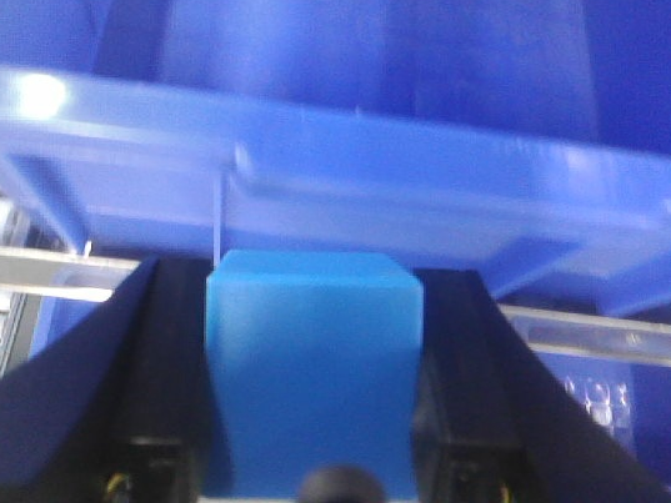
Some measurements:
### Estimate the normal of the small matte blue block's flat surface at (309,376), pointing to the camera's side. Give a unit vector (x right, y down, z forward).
x=0.08, y=0.21, z=-0.97

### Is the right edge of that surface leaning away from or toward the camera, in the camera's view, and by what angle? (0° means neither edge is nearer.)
away from the camera by 2°

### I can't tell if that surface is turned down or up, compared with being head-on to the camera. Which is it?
down

